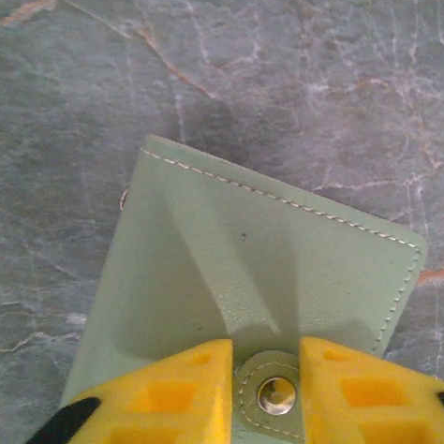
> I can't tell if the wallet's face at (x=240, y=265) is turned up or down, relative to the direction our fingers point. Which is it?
Up.
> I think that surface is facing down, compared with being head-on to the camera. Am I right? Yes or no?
Yes.
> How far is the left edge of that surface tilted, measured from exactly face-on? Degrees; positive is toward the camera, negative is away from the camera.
3
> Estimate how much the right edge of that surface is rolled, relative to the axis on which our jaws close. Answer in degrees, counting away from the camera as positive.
7
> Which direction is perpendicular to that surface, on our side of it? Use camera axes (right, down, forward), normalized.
(0.01, 0.15, -0.99)
